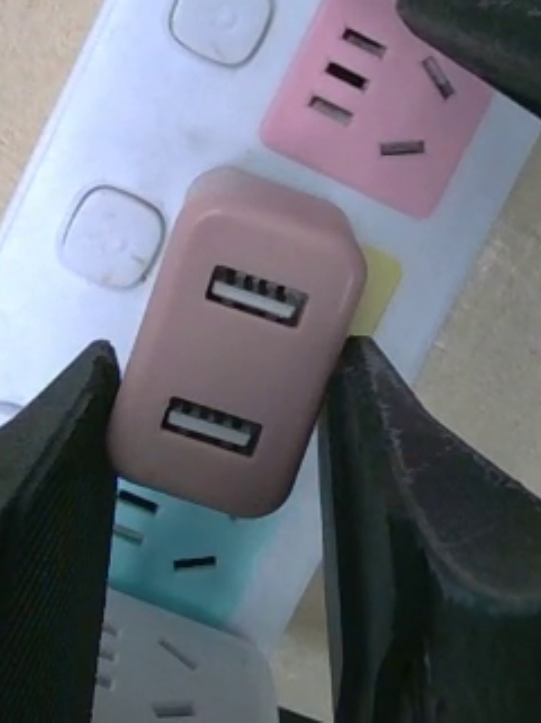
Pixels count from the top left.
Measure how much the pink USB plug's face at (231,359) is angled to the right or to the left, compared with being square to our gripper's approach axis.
to the right by 3 degrees
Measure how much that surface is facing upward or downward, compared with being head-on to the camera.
downward by 16 degrees
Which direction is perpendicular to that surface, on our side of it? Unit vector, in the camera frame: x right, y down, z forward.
x=0.03, y=0.27, z=-0.96
